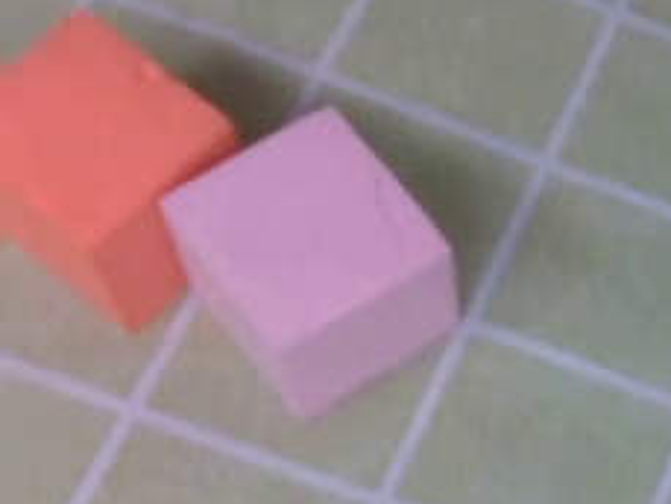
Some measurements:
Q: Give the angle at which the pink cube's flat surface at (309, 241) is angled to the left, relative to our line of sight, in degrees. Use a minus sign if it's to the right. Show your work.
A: Normal (right, down, forward): (-0.08, -0.39, -0.92)
Result: 6
